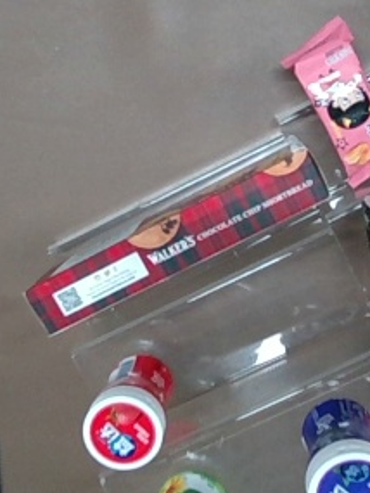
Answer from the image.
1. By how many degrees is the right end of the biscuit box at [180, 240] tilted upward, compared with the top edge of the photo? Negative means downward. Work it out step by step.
Ends: right [318, 170]; left [35, 313]
Result: 27
